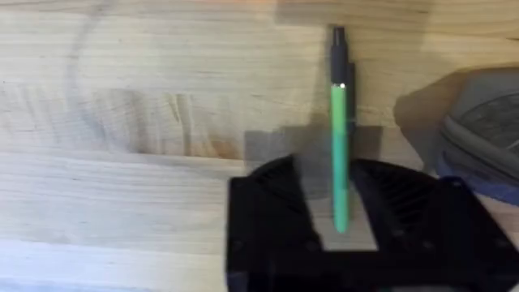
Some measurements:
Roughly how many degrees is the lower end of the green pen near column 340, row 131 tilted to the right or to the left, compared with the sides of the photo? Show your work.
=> Ends: lower column 341, row 232; upper column 339, row 26
Result: 0°.
